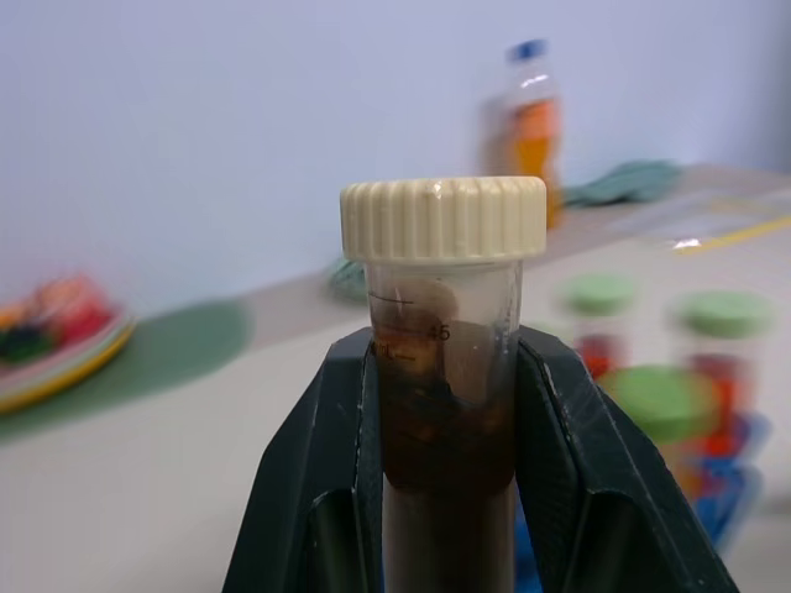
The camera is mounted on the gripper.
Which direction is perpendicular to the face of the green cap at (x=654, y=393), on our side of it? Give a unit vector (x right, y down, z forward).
x=-0.15, y=-0.89, z=-0.43
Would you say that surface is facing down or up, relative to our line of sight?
up
